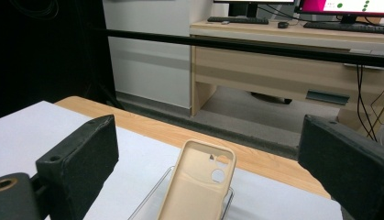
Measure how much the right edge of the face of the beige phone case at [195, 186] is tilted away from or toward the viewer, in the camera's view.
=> Toward by 9 degrees
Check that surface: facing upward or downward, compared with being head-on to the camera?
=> Up
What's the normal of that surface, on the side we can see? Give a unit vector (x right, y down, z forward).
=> [-0.18, -0.49, -0.86]
